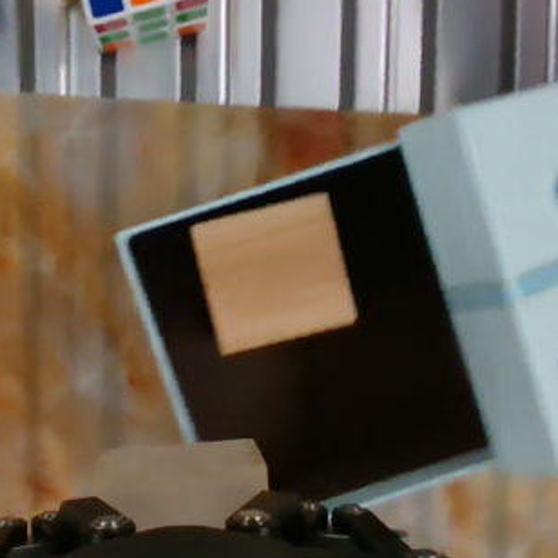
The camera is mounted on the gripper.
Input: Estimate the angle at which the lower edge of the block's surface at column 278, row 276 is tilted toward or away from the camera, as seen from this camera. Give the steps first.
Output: Normal (right, down, forward): [0.13, 0.06, -0.99]
Result: 3 degrees away
